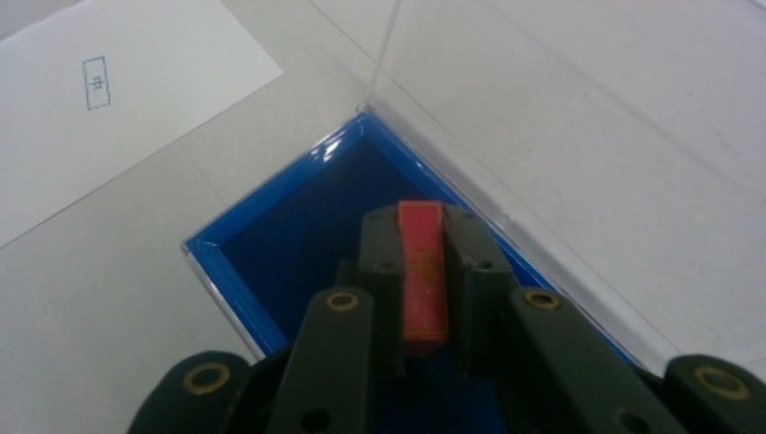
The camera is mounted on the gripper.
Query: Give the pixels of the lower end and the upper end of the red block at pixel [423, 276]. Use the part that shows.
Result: [427, 355] and [420, 201]
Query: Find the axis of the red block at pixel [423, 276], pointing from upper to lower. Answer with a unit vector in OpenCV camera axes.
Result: x=-0.01, y=0.87, z=-0.50
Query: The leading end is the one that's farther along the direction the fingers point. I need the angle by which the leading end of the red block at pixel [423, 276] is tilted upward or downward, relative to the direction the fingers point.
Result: 42° upward.
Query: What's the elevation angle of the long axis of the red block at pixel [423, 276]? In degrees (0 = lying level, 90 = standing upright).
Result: 9°.
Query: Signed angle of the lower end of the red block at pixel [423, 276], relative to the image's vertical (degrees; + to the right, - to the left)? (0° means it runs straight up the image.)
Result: 2
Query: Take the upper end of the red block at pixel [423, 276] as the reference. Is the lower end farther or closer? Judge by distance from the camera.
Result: Closer.
